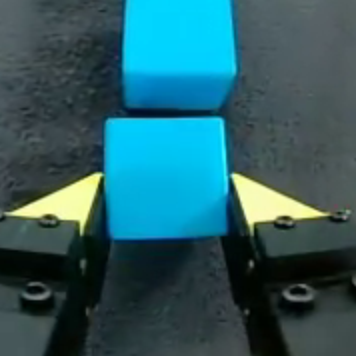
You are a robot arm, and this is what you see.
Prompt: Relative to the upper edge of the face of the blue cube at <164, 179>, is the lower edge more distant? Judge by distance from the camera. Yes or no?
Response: No

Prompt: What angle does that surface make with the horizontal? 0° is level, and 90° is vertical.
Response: 0°

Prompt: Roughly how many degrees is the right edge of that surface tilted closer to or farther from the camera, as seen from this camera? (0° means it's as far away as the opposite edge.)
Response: 3° farther from the camera

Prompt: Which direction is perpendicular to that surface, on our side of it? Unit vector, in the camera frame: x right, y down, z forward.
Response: x=0.08, y=-0.15, z=-0.99

